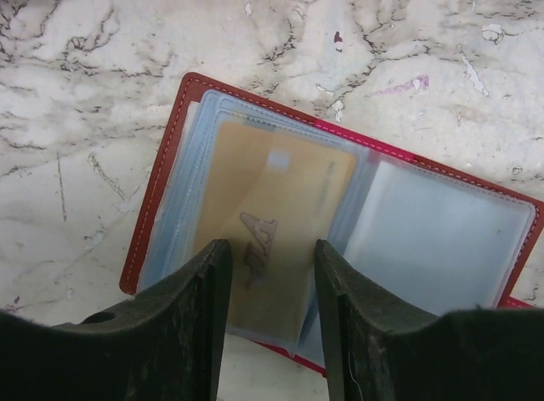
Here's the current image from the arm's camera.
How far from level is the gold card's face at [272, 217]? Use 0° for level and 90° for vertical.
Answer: 1°
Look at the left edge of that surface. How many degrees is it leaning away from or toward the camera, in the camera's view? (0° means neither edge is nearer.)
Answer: Away from the camera by 7°
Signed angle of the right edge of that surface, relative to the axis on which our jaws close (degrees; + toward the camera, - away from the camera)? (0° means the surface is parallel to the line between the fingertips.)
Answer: 4
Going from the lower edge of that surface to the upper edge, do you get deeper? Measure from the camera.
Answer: No
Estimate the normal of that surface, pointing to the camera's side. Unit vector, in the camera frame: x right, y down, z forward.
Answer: [-0.12, 0.10, -0.99]
